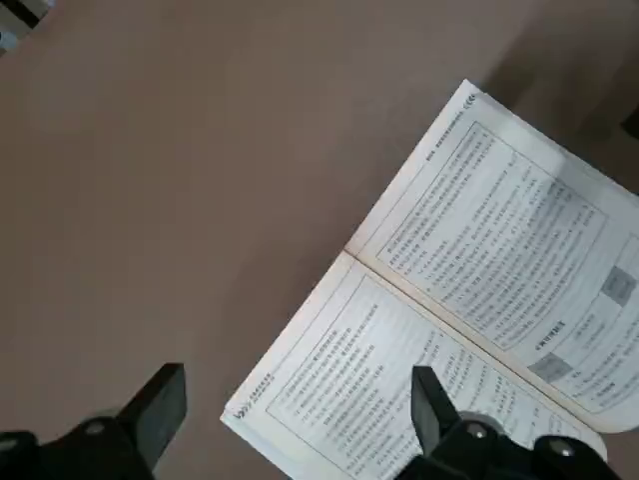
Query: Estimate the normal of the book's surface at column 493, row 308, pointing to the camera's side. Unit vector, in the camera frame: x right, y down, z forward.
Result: [0.03, -0.16, -0.99]
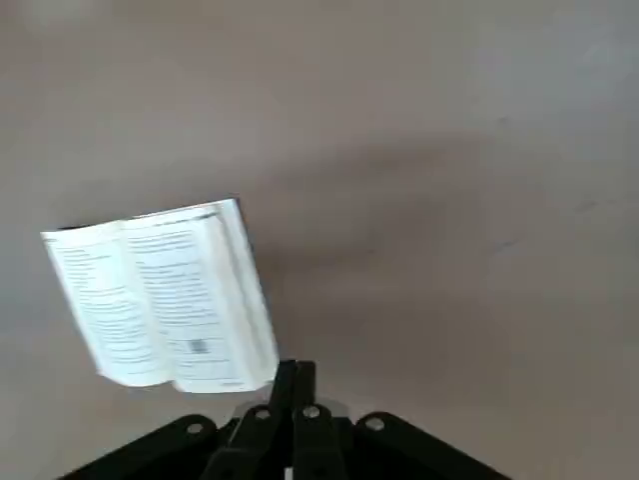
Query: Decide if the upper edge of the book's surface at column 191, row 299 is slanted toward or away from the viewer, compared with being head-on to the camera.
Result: Toward the viewer.
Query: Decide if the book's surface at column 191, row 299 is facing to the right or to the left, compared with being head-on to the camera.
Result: To the left.
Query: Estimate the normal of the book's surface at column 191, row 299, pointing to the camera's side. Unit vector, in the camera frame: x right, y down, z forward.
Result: [-0.32, 0.28, -0.90]
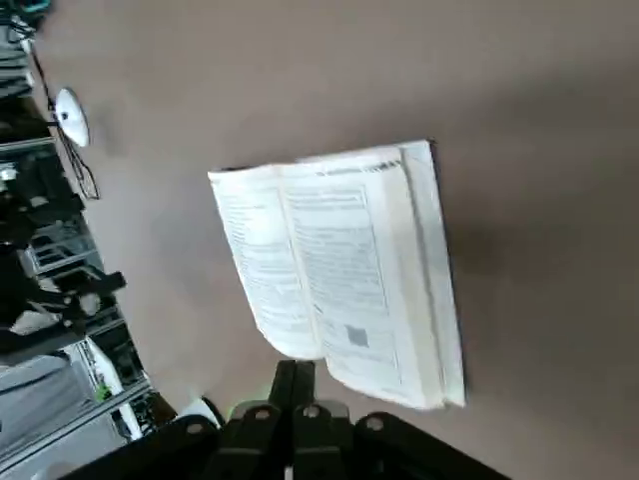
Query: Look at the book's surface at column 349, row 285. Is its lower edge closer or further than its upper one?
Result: Further.
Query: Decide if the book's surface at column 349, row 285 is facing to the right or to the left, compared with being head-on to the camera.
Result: To the left.
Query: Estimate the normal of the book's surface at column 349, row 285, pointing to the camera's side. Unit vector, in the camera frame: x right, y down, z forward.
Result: [-0.70, 0.33, -0.63]
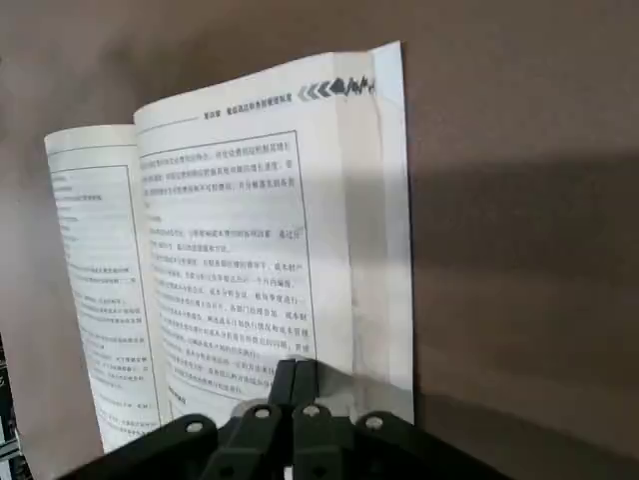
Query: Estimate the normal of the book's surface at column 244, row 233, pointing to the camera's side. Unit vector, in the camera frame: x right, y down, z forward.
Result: [-0.58, 0.16, -0.80]
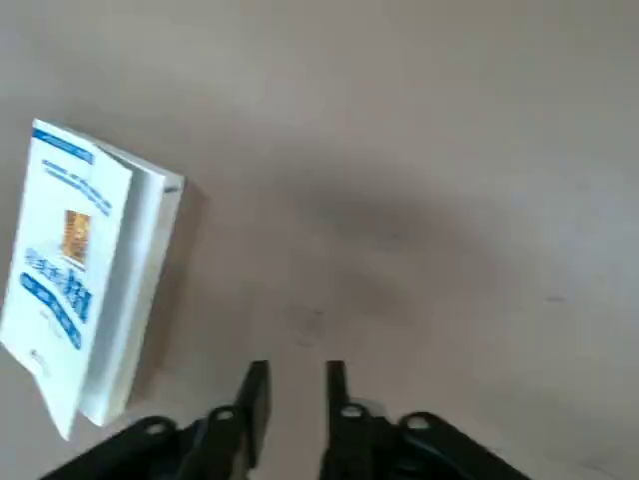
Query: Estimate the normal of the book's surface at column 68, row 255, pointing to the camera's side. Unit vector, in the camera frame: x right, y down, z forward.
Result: [-0.41, 0.04, -0.91]
